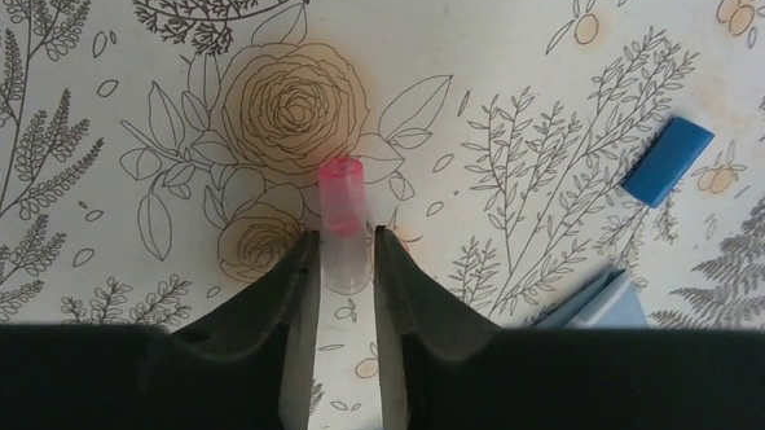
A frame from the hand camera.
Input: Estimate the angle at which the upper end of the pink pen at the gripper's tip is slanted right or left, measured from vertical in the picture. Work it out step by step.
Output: Ends: upper (340, 158); lower (346, 293)
Result: 3 degrees left
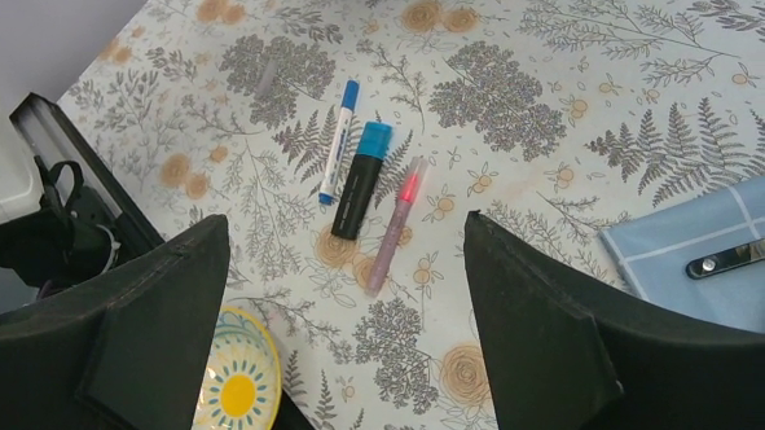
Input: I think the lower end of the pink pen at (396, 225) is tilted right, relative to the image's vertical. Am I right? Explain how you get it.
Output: Ends: lower (370, 294); upper (421, 158)
Result: nope
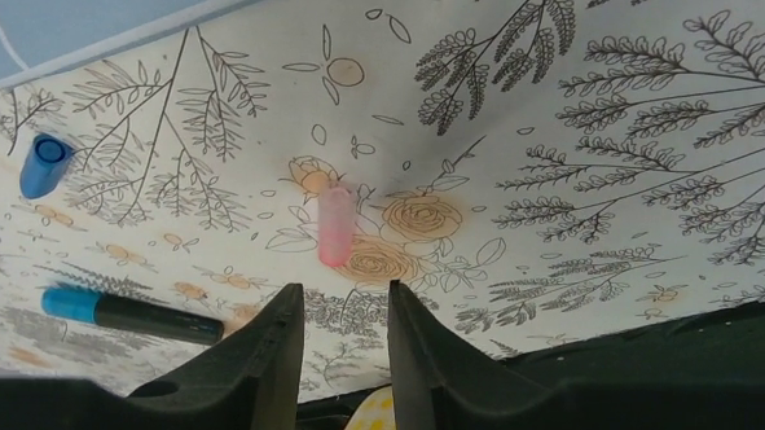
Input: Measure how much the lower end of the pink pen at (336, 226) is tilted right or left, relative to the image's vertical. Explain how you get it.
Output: Ends: lower (334, 266); upper (338, 185)
Result: 3 degrees left
